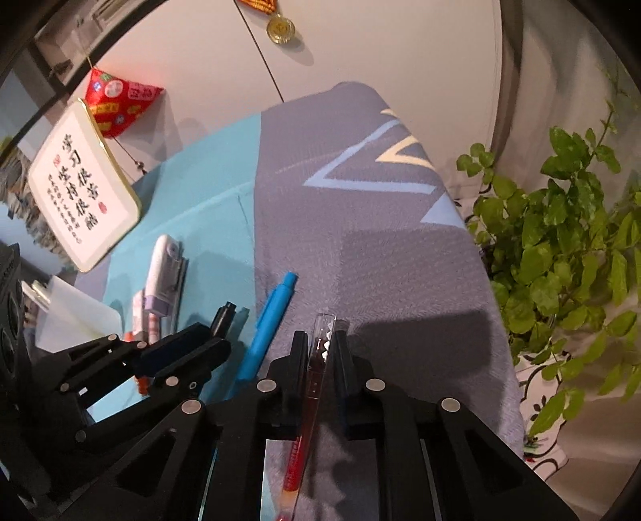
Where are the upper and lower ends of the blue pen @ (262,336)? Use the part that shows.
(291,272) and (235,399)

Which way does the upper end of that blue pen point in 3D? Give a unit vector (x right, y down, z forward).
[0.38, -0.86, 0.34]

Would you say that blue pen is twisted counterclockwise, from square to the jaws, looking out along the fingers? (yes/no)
No

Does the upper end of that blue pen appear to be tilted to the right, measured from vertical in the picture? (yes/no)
Yes

